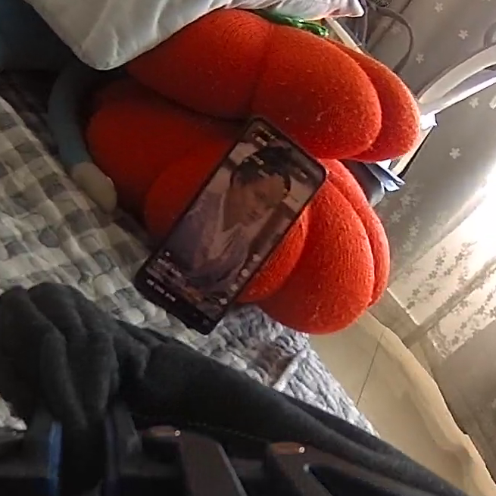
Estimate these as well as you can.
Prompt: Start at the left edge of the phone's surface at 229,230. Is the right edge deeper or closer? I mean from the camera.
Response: Deeper

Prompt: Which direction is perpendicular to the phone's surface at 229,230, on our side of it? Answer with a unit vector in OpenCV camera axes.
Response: [0.20, 0.15, -0.97]

